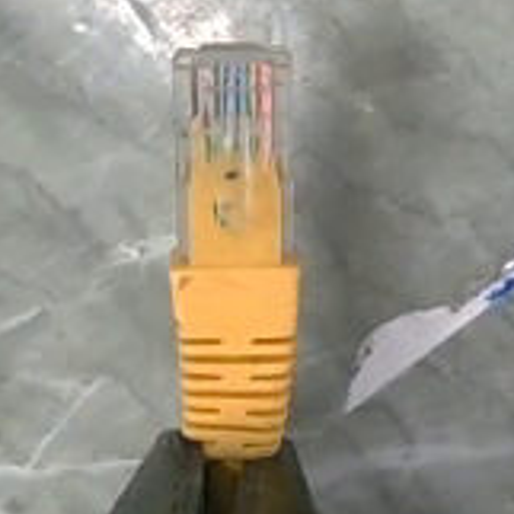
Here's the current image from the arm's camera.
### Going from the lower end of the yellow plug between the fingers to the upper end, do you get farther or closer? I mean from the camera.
closer

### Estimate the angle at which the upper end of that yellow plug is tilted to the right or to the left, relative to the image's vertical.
1 degree left

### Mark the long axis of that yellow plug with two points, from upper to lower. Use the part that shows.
(231,45) and (241,458)

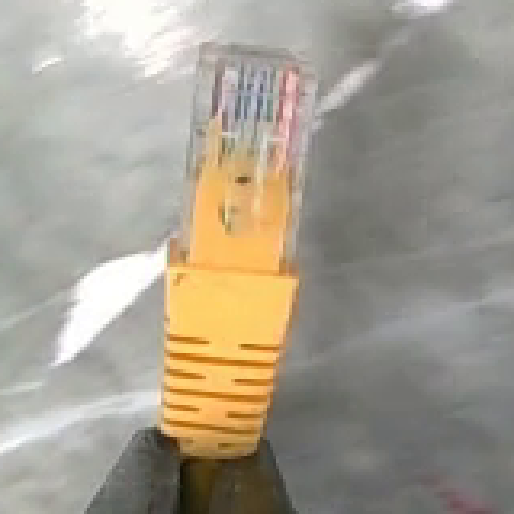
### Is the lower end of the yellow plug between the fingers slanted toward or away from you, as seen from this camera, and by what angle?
20 degrees away

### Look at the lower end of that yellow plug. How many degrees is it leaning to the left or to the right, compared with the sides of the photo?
7 degrees left

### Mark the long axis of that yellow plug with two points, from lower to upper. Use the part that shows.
(210,459) and (261,51)

